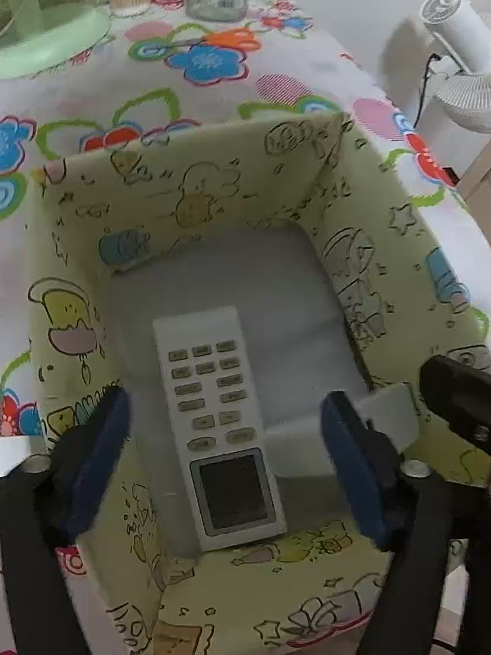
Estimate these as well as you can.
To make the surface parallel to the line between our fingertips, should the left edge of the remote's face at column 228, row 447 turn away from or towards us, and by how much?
Turn it away from us by 2 degrees.
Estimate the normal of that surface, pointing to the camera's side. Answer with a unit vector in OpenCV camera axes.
(0.11, -0.24, -0.96)
